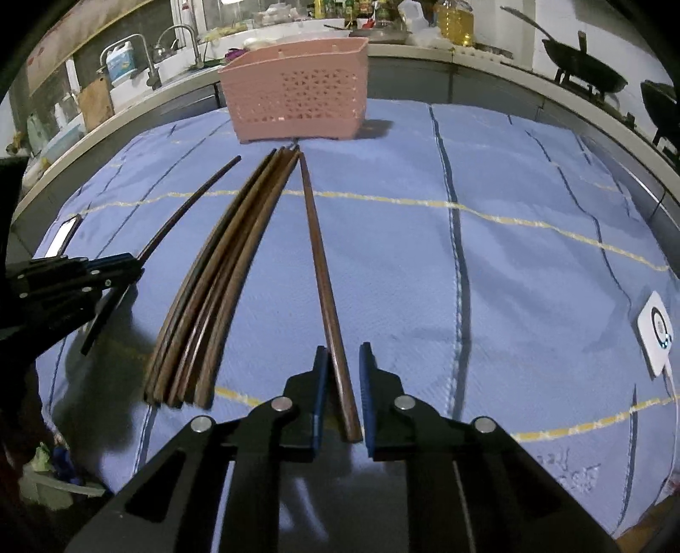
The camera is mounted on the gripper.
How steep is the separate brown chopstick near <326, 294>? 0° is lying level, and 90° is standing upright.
1 degree.
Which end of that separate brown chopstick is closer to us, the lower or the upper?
The lower end.
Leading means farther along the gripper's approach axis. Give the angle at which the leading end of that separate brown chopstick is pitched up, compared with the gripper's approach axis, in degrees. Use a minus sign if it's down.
41
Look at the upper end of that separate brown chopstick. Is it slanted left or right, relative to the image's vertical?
Left.
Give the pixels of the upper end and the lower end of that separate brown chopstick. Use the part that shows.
<300, 144> and <356, 442>
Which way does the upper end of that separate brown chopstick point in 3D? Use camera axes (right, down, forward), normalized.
[-0.18, -0.78, 0.60]
